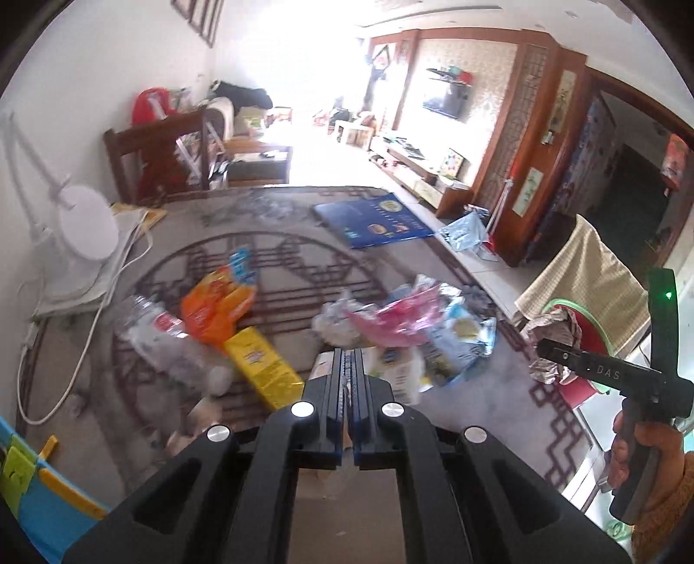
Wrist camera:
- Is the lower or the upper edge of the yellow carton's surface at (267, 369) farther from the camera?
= upper
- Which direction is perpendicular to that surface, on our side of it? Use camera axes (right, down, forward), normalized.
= [0.13, -0.72, -0.68]
